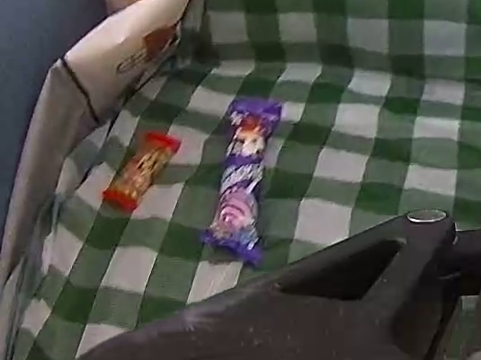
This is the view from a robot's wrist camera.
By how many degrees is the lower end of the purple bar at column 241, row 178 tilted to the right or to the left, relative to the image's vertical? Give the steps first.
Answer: Ends: lower column 230, row 261; upper column 256, row 96
Result: left by 9°
